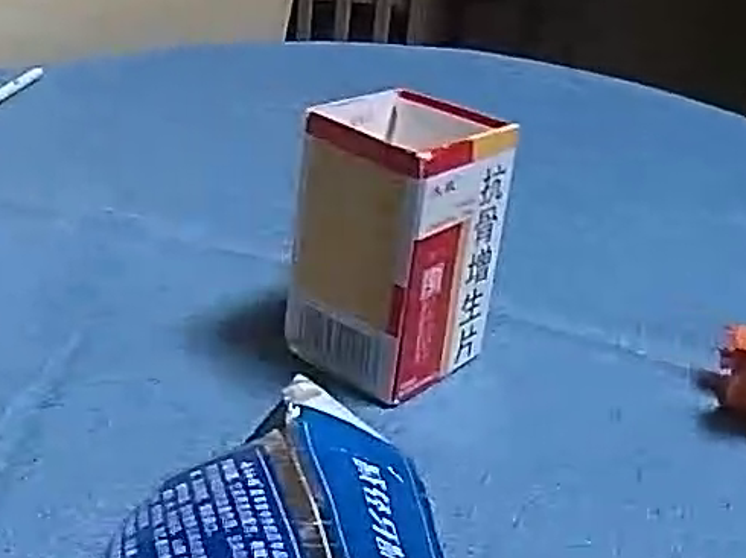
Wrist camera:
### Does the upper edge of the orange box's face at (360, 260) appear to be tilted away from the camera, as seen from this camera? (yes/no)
no

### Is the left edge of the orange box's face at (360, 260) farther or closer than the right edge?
farther

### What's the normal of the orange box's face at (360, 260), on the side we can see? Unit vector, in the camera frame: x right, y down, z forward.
x=-0.66, y=0.26, z=-0.71

